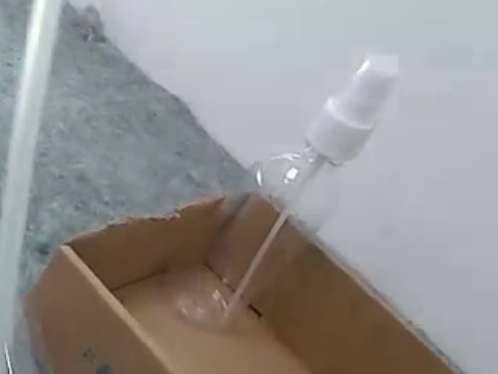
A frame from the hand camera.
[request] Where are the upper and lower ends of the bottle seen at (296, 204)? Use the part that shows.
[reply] (385, 51) and (218, 337)
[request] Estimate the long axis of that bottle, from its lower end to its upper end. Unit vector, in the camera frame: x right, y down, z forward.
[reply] x=0.34, y=-0.74, z=-0.58
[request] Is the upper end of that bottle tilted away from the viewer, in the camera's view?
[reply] nope
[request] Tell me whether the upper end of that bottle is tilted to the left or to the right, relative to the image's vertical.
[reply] right
